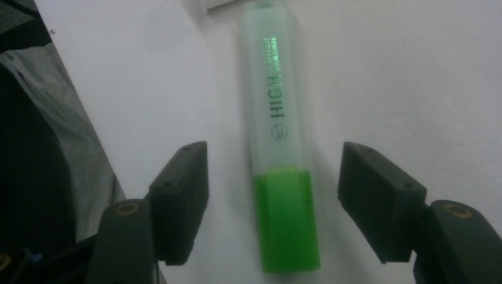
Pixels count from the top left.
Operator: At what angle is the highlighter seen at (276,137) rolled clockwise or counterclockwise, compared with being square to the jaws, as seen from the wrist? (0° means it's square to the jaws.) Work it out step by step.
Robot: Ends: upper (260,0); lower (291,273)
Axis, lower to upper (right, down, forward): [-0.10, -0.98, 0.15]
Fingers: [-0.01, -0.31, 0.95]
Result: Counterclockwise by 6 deg.
